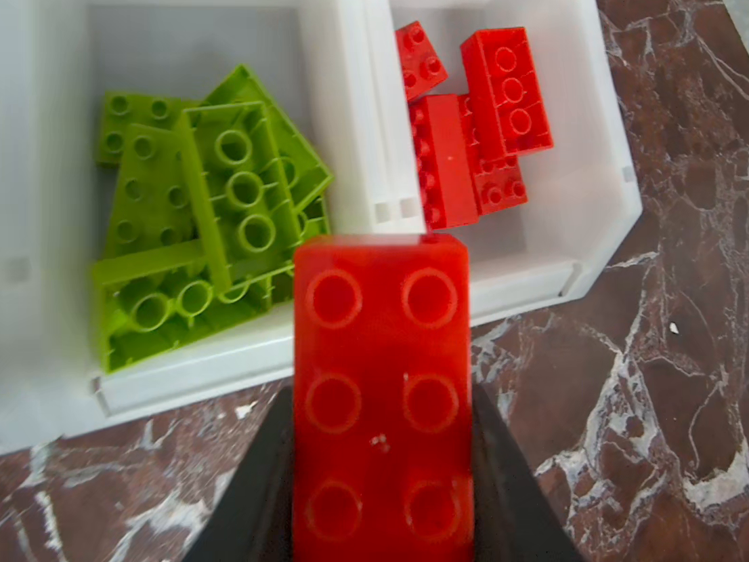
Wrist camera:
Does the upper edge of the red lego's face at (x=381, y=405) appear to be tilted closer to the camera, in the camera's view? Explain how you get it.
Normal (right, down, forward): x=0.03, y=0.18, z=-0.98
Result: yes
